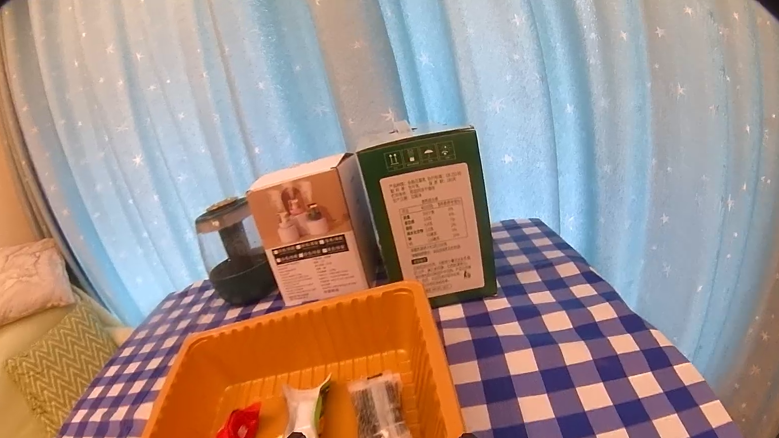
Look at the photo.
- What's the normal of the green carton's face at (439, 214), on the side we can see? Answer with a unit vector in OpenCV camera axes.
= (0.04, 0.27, -0.96)
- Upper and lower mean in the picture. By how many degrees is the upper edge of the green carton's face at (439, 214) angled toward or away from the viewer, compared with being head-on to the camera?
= 16 degrees toward.
